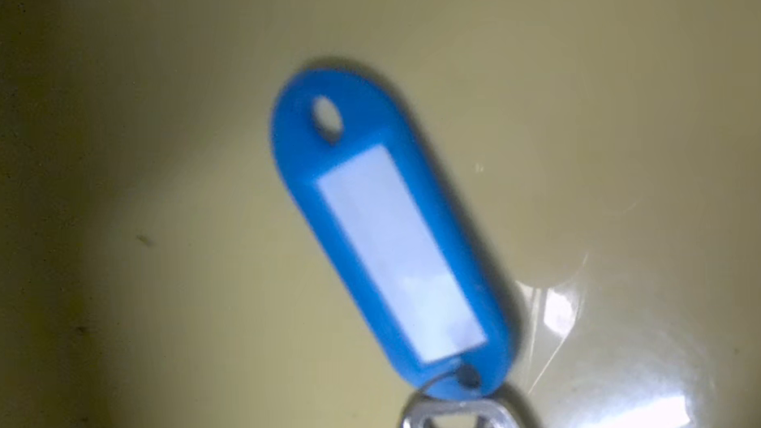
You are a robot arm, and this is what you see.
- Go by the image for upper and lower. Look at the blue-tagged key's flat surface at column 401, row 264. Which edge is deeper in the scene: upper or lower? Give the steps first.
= Normal (right, down, forward): (-0.55, 0.25, -0.80)
Result: Lower.
